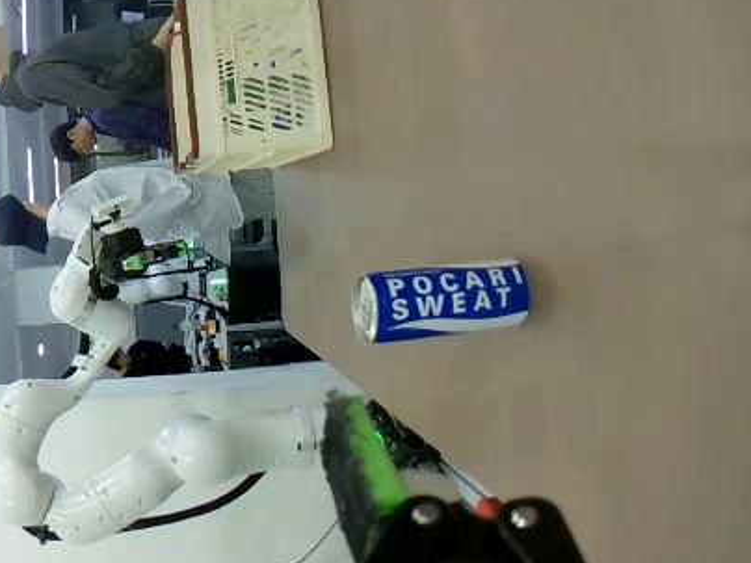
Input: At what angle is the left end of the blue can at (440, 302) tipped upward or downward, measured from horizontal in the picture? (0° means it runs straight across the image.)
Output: 7 deg down
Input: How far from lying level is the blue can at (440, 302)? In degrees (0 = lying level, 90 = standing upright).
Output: 85 deg
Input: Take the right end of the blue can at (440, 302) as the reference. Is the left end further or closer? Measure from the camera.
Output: Closer
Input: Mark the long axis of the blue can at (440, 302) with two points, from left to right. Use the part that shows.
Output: (352, 311) and (528, 291)
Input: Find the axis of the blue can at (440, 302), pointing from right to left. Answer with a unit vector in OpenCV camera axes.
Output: x=-0.96, y=0.09, z=-0.26
